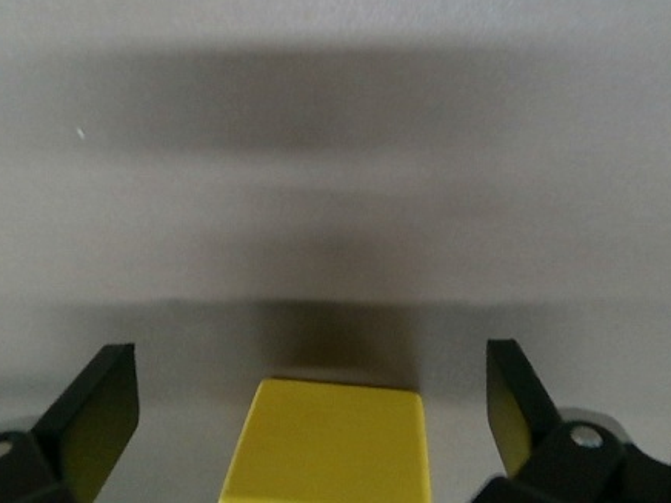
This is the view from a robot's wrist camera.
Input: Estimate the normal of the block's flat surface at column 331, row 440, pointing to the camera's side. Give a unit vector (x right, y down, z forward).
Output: x=0.06, y=-0.90, z=-0.43
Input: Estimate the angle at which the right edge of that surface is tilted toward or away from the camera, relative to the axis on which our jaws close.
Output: 5° away.
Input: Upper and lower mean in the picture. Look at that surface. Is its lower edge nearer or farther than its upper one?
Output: Nearer.
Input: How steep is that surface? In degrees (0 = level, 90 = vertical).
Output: 87°.
